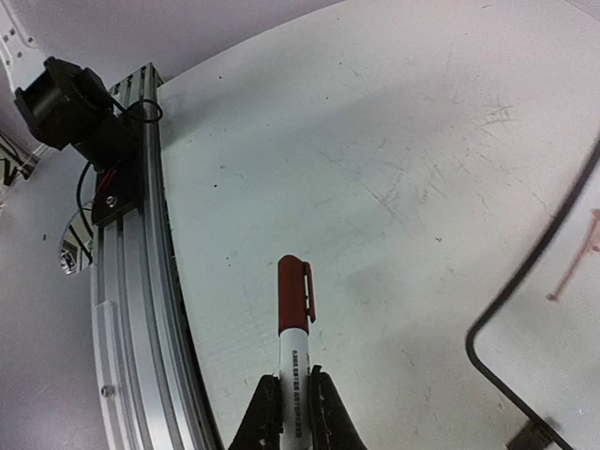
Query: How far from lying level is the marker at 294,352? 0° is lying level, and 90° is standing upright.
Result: 28 degrees
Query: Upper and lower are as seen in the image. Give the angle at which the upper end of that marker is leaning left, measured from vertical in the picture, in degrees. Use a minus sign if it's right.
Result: 1
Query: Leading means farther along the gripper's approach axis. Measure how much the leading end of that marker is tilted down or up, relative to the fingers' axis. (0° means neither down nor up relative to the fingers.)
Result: 5 degrees up
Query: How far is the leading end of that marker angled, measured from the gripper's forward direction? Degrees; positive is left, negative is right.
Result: 0
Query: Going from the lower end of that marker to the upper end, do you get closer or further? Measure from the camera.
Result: further
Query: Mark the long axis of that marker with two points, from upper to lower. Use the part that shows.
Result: 293,255 and 295,449
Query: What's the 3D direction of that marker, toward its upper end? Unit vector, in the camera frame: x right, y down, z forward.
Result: (-0.02, -0.52, 0.85)
